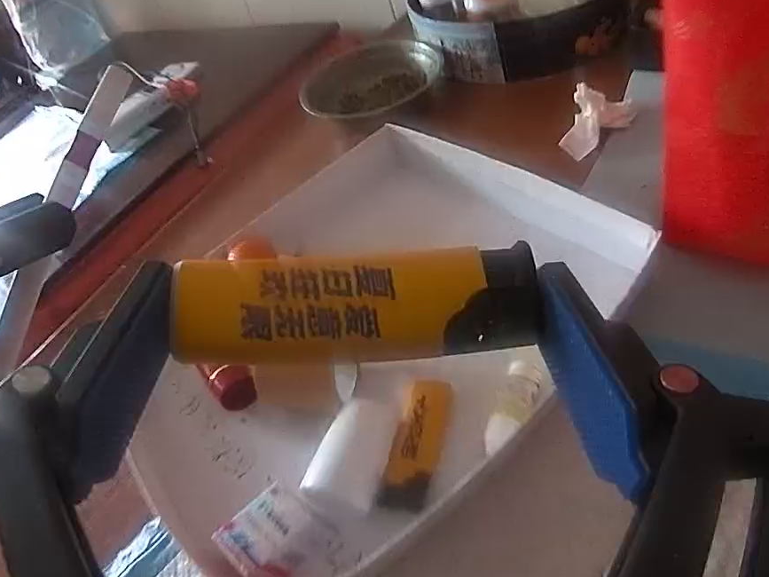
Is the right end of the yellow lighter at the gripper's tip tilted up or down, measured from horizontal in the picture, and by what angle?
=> up by 3°
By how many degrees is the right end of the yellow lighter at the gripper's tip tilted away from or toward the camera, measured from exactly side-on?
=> away from the camera by 5°
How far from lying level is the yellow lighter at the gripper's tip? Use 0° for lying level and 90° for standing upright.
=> 19°
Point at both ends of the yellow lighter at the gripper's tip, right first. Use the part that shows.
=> (541, 294) and (169, 314)
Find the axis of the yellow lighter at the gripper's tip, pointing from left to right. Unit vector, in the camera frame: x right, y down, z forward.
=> [0.99, -0.06, 0.13]
